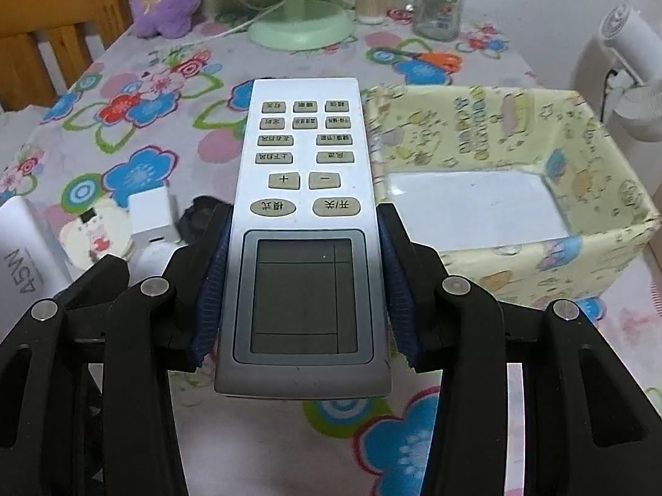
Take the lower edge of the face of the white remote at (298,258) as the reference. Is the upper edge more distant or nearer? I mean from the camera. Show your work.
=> Normal (right, down, forward): x=0.01, y=-0.44, z=-0.90
Result: More distant.
